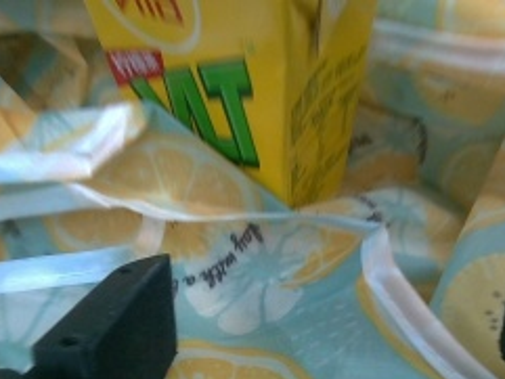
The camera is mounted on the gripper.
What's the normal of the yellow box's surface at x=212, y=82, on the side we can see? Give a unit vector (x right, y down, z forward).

[-0.50, 0.64, -0.58]

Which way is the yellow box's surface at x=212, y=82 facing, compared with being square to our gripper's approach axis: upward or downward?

Down.

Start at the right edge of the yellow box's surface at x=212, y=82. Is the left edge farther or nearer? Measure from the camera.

Farther.

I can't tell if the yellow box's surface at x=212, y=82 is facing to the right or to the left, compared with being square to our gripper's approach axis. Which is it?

Left.

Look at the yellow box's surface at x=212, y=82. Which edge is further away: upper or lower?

Lower.

